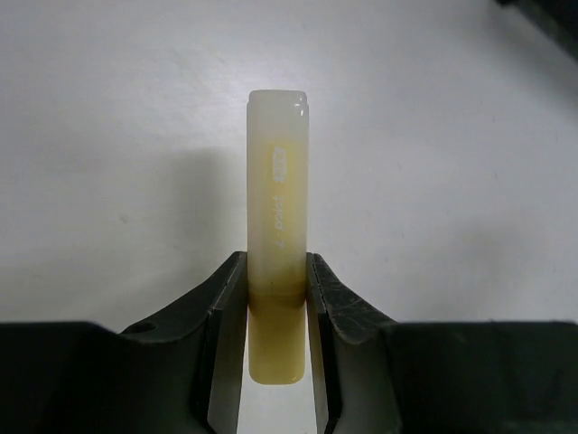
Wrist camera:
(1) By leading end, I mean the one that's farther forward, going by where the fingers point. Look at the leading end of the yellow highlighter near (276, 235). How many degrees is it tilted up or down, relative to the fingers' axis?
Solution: 42° up
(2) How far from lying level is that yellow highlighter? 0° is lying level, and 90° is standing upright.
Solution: 2°
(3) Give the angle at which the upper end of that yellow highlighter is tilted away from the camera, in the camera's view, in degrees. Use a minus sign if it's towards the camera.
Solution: -5
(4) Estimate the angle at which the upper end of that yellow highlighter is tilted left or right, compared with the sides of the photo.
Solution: 0°
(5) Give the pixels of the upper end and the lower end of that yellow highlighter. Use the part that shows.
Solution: (275, 90) and (278, 384)
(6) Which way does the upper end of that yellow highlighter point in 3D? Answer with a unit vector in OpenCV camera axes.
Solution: (-0.01, -1.00, -0.03)
